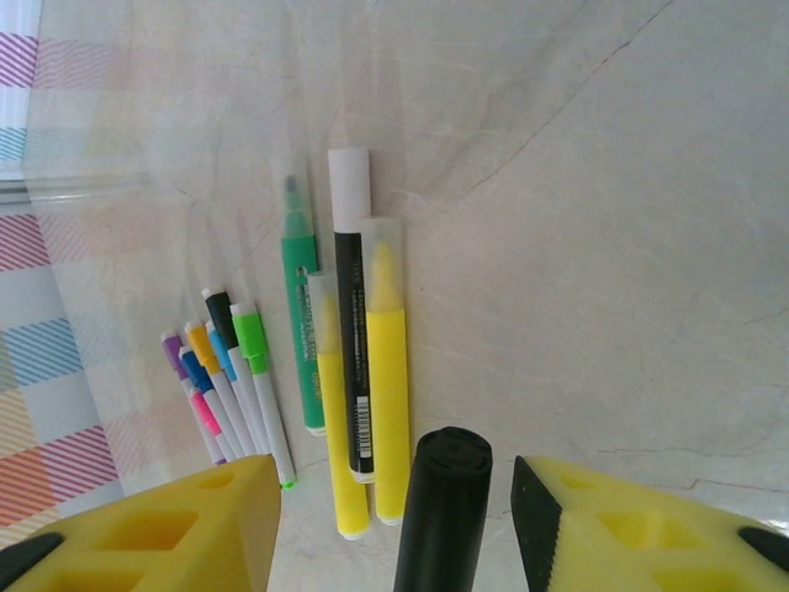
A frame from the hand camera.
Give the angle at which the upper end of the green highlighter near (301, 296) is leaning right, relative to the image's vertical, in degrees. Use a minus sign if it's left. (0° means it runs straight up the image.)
-5
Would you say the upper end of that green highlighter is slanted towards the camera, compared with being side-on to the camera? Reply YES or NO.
YES
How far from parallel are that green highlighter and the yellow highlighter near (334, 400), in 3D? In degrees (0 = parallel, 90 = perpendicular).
2 deg
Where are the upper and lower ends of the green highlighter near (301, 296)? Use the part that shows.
(290, 155) and (312, 436)
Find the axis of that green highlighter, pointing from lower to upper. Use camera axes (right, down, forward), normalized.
(-0.04, -0.98, -0.18)
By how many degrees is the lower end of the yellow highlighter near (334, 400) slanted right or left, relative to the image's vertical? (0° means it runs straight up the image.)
7 deg right
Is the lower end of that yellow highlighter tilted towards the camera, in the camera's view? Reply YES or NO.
NO
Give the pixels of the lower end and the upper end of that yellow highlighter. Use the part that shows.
(350, 540) and (319, 273)
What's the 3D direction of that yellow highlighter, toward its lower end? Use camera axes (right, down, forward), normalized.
(0.08, 0.98, 0.19)
